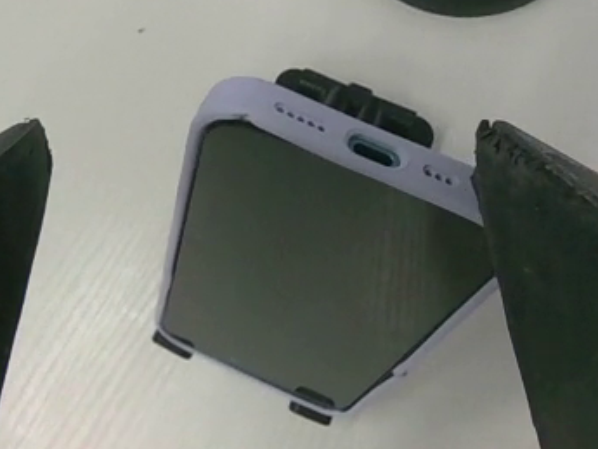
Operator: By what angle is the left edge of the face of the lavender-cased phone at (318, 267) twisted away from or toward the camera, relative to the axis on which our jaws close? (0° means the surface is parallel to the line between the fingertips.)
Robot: Away by 19°
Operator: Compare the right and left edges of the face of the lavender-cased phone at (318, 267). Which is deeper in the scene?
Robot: Left
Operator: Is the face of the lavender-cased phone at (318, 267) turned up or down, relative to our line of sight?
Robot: Down
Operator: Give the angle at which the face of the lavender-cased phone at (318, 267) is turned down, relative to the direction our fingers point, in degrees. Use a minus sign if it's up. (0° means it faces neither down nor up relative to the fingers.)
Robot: -5
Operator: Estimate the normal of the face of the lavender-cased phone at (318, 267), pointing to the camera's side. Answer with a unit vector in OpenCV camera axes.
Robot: x=-0.30, y=0.81, z=-0.51
